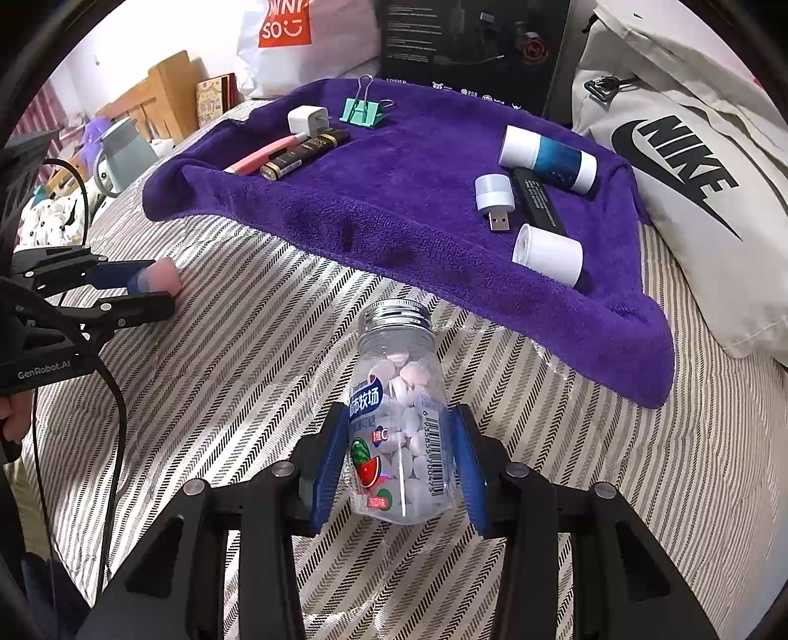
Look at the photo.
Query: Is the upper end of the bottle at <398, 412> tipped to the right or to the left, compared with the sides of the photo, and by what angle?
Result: Left by 3 degrees.
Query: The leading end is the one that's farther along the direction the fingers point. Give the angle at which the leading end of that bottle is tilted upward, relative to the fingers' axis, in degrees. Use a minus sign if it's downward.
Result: 40
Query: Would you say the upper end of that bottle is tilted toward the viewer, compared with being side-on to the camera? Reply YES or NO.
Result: NO
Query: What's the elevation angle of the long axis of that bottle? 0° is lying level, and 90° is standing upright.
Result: 8 degrees.
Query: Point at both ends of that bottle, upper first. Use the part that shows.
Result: <392, 299> and <405, 524>
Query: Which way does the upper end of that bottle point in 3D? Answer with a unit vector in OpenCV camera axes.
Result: x=-0.04, y=-0.79, z=0.61
